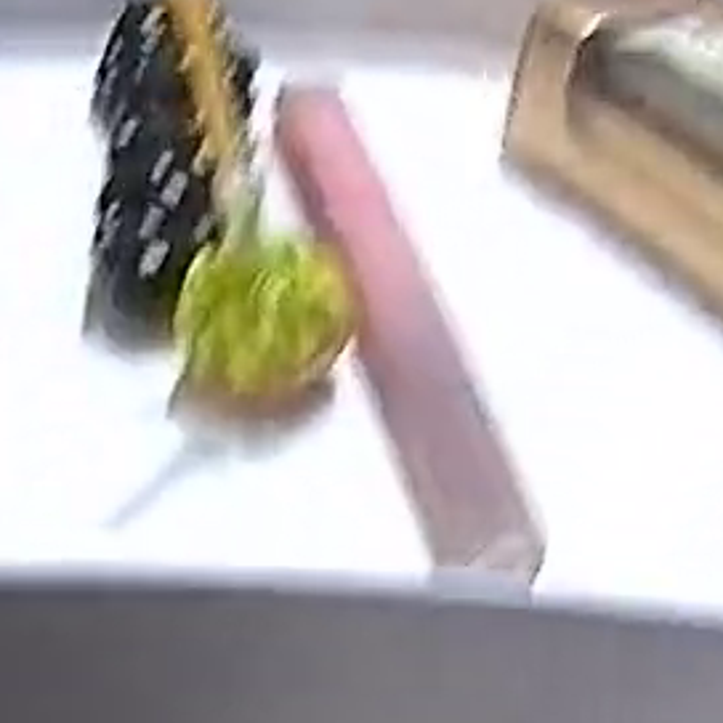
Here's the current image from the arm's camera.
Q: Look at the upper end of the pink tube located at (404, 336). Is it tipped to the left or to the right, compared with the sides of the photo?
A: Left.
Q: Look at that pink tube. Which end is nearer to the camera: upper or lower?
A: Lower.
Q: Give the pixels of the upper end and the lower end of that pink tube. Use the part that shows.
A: (294, 85) and (508, 592)
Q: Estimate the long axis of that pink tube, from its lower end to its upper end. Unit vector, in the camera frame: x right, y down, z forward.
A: [-0.24, -0.67, 0.70]
